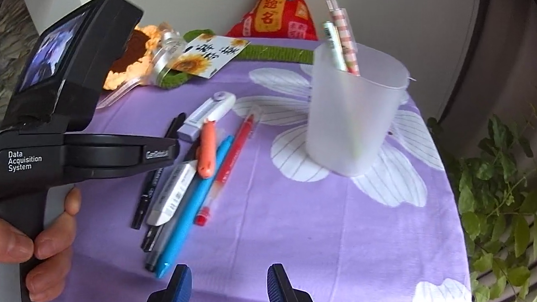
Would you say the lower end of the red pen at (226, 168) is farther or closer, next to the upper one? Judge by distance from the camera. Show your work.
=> Ends: lower (199, 225); upper (254, 112)
Axis, upper to lower (right, down, forward): [-0.27, 0.71, -0.65]
Result: closer
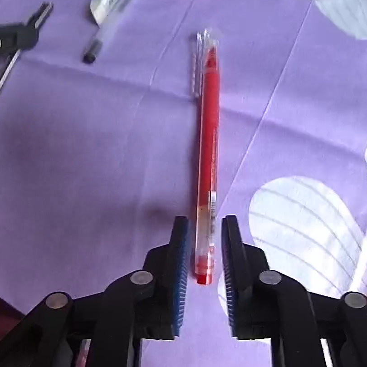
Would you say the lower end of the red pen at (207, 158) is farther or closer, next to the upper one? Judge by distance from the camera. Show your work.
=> Ends: lower (204, 285); upper (211, 31)
Axis, upper to lower (right, down, forward): [-0.04, 0.99, -0.13]
Result: closer
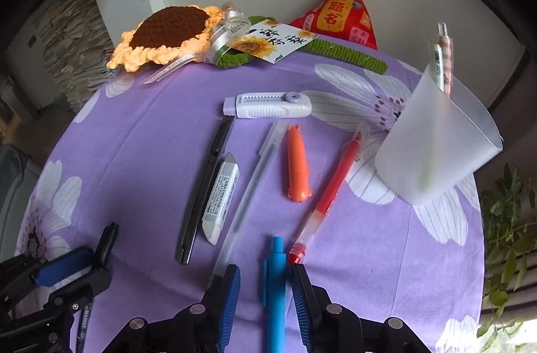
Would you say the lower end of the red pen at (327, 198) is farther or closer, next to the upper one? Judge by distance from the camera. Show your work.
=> Ends: lower (290, 263); upper (360, 131)
Axis, upper to lower (right, down, forward): [-0.53, 0.76, -0.39]
Result: closer
